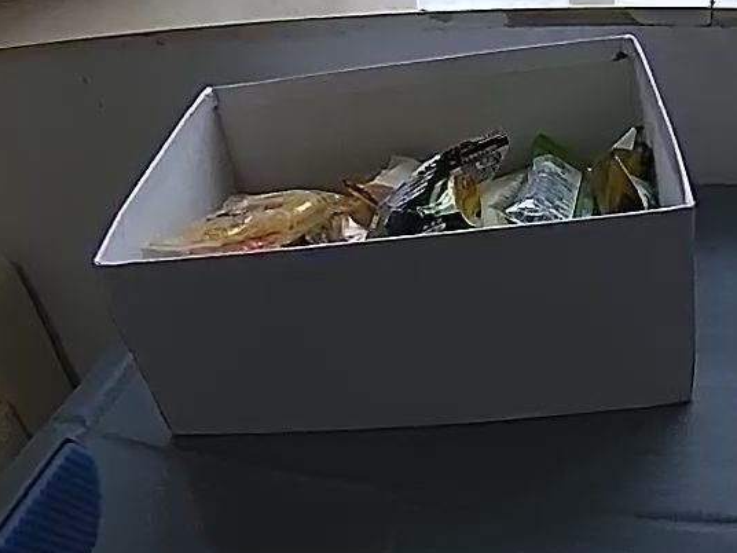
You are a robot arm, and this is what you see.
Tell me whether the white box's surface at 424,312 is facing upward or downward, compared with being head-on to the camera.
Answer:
downward
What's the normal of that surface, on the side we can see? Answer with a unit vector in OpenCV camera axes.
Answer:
[-0.12, 0.60, -0.79]
